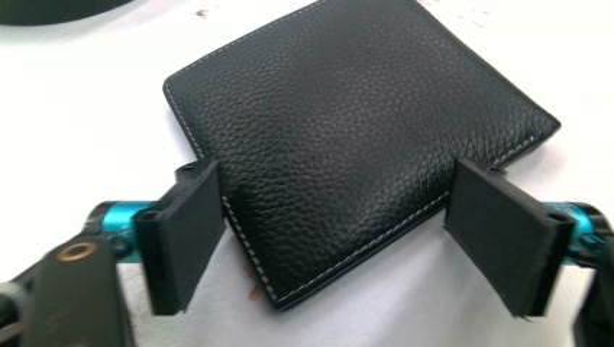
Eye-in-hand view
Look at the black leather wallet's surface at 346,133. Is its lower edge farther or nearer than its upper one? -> Nearer.
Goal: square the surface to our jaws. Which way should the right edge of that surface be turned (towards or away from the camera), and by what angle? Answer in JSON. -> {"turn": "away", "degrees": 4}
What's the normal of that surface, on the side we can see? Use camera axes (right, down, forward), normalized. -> [-0.07, -0.43, -0.90]
